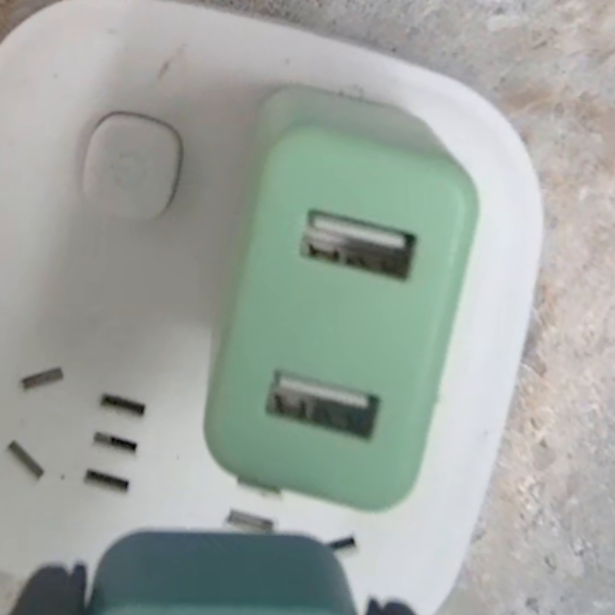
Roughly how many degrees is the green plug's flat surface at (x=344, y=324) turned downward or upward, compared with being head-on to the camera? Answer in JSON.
{"direction": "down", "degrees": 18}
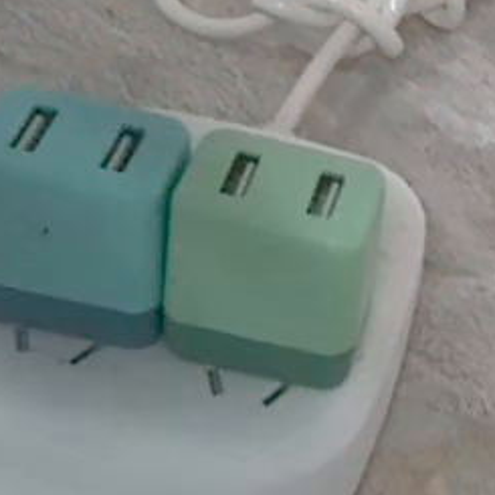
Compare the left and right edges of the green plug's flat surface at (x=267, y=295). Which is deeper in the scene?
the left edge
